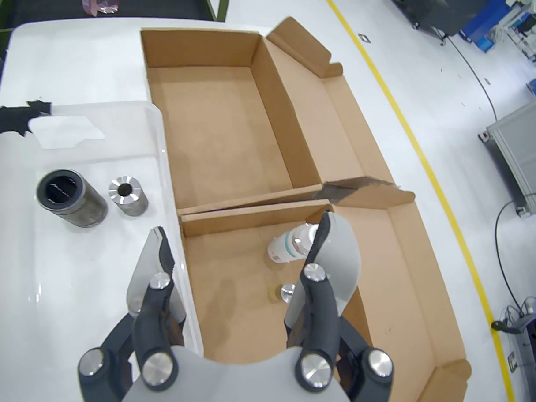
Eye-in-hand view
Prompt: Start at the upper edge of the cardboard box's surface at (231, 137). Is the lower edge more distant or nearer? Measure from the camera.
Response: Nearer.

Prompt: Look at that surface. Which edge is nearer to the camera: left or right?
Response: Left.

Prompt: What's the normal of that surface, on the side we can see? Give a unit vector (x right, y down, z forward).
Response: (0.35, -0.37, -0.86)

